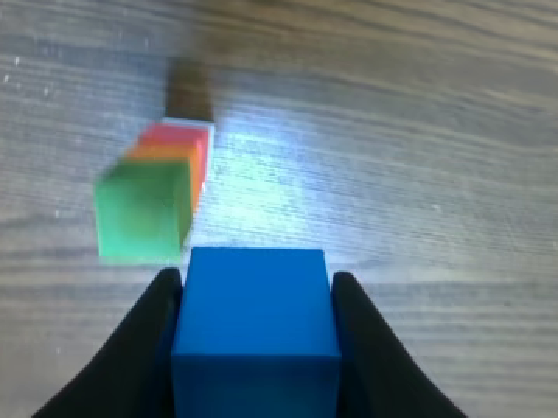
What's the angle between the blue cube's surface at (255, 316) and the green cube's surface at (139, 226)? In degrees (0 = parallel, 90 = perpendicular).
73°.

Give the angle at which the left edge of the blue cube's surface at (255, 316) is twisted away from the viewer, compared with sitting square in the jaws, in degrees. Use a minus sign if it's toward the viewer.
-1

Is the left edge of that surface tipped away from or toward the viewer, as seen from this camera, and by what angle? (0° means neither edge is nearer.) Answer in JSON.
{"direction": "toward", "degrees": 2}

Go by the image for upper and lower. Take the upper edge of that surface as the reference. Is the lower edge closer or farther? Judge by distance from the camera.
Closer.

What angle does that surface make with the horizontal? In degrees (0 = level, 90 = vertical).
75°.

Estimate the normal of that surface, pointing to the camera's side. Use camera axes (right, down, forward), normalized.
[0.05, -0.82, -0.57]

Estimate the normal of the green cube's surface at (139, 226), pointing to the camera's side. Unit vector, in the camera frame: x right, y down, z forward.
[0.02, 0.31, -0.95]

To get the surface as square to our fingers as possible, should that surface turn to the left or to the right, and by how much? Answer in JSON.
{"turn": "right", "degrees": 1}

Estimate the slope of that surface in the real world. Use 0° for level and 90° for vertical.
2°.

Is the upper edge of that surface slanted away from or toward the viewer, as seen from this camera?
Toward.

